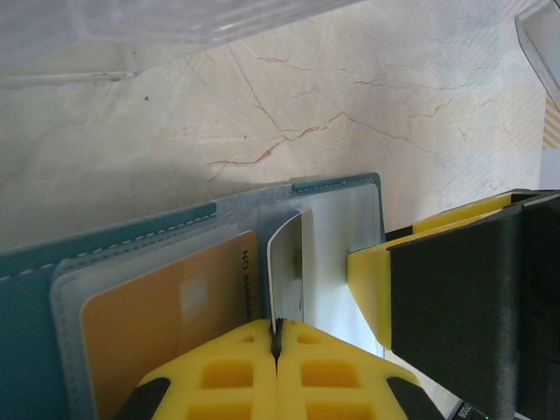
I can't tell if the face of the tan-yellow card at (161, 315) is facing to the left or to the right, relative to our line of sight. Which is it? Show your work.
Normal (right, down, forward): x=0.74, y=0.00, z=-0.68
Result: Right.

